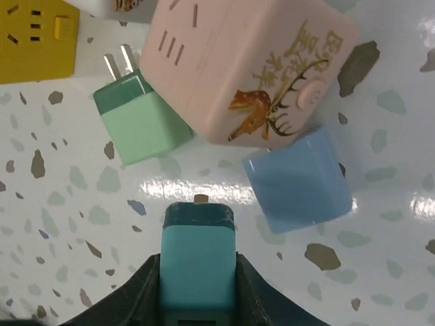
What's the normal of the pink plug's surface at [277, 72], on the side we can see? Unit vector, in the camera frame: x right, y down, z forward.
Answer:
[0.51, 0.58, -0.64]
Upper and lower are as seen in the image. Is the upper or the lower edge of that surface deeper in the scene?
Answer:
The lower edge.
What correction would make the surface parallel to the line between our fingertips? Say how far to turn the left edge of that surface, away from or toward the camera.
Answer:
Turn it 29° away from the camera.
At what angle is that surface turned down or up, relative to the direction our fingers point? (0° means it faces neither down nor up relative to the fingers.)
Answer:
1° down.
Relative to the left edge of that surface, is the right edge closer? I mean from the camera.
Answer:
No.
